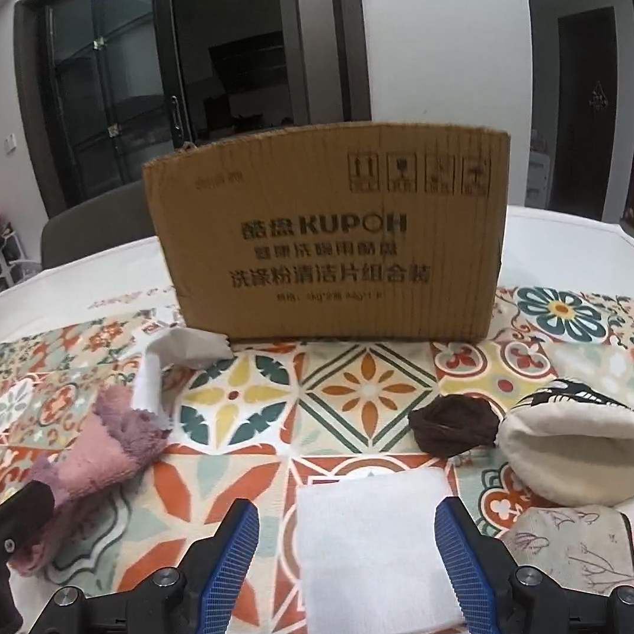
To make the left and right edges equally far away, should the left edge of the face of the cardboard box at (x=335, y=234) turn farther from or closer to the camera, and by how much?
Turn it closer to the camera by 7 degrees
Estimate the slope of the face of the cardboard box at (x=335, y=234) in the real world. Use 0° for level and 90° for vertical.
89 degrees
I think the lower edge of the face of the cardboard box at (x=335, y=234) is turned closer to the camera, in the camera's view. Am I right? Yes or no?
No
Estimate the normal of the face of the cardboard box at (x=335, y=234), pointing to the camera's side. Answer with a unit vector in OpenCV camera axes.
(-0.16, 0.54, -0.83)
